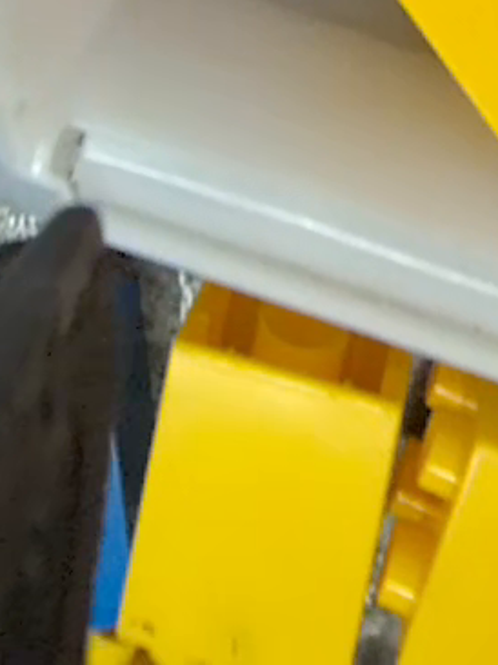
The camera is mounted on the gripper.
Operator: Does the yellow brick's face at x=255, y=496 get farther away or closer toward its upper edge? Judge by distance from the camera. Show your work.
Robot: Normal (right, down, forward): (-0.22, 0.48, -0.85)
Result: closer
